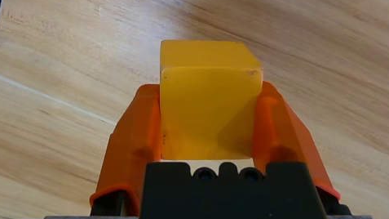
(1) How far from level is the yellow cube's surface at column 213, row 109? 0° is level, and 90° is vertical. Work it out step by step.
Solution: Normal (right, down, forward): (0.05, 0.46, -0.89)
Up: (-0.05, 0.49, -0.87)
Result: 6 degrees.
